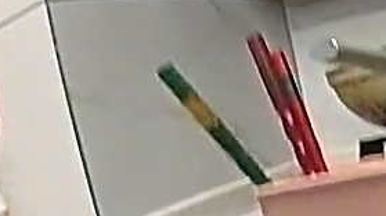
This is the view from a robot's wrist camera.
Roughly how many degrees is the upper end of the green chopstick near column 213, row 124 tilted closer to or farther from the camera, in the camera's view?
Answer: closer by 3°
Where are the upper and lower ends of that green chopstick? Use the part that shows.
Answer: column 160, row 66 and column 266, row 184
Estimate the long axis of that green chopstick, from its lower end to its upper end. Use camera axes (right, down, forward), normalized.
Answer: (-0.64, -0.76, -0.02)
